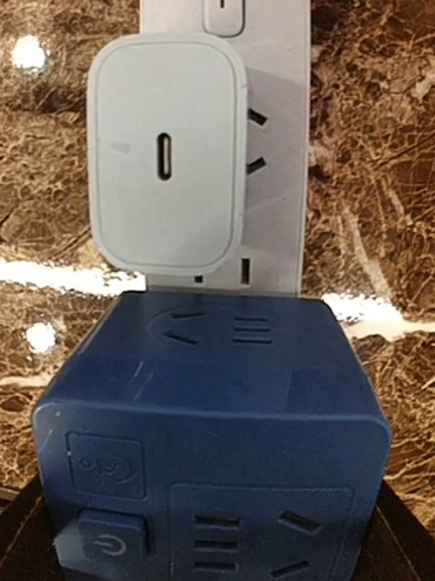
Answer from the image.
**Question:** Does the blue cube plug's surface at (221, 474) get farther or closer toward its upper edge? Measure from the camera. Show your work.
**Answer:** Normal (right, down, forward): [-0.05, 0.27, -0.96]
Result: Closer

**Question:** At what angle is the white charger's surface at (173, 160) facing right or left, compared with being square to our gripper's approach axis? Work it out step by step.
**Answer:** Normal (right, down, forward): [-0.06, 0.37, -0.93]
Fingers: [-0.02, -0.50, 0.86]
Result: Left by 5 deg

